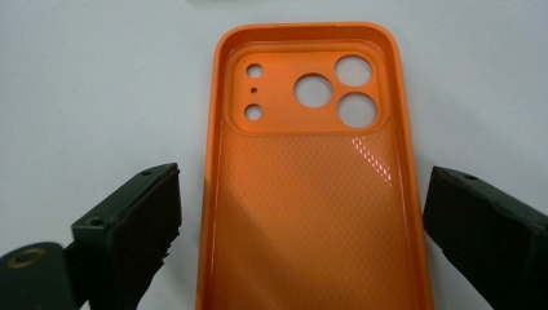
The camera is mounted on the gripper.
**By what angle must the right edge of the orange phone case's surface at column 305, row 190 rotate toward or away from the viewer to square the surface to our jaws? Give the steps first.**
Normal (right, down, forward): (-0.07, -0.28, -0.96)
Line between the fingertips: (1.00, 0.01, 0.01)
Result: Turn it away from the viewer by 5 deg.

